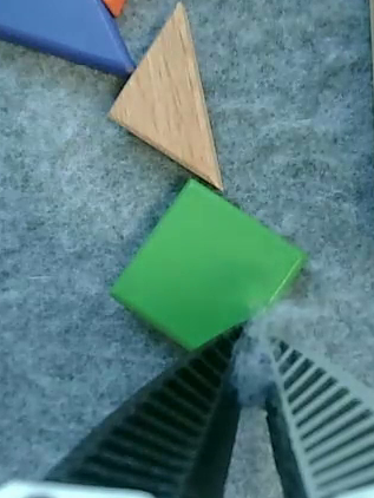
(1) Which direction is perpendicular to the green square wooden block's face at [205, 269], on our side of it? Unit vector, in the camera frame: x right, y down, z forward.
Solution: (-0.22, -0.12, -0.97)
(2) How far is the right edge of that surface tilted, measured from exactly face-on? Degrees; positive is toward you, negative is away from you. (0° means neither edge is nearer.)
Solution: 11
